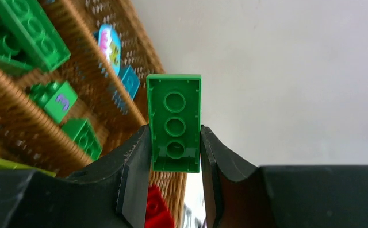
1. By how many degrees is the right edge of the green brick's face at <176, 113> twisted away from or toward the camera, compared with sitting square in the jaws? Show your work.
Normal (right, down, forward): x=-0.13, y=0.36, z=-0.92
Line between the fingertips: x=1.00, y=-0.01, z=-0.01
Result: Toward by 7°
